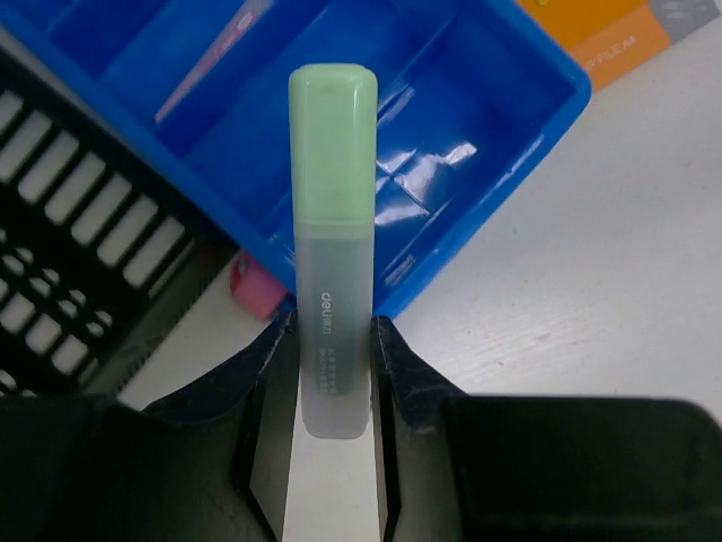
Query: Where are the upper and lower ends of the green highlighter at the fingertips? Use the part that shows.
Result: column 333, row 64 and column 334, row 438
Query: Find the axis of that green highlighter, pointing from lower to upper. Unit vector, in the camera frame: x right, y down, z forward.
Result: [0.01, -0.95, -0.31]
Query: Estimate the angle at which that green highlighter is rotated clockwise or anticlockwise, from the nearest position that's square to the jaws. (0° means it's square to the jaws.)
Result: 1 degree clockwise
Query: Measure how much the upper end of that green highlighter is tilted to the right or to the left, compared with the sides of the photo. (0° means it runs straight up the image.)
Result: 0 degrees
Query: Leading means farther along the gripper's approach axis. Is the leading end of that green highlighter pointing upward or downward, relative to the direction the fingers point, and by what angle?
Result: 58 degrees upward
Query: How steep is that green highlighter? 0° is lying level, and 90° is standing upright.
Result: 18 degrees
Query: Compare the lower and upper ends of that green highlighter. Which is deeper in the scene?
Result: the lower end
